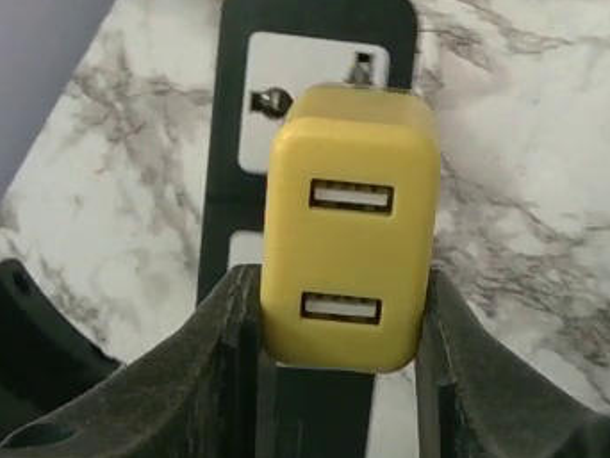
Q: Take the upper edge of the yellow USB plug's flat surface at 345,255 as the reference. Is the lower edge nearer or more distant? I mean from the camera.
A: more distant
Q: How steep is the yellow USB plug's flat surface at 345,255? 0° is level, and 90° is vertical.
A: 47°
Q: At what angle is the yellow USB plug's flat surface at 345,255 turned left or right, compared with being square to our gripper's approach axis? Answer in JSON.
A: {"direction": "left", "degrees": 2}
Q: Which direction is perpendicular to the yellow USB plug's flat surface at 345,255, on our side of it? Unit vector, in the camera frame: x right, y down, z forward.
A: x=-0.12, y=0.37, z=-0.92
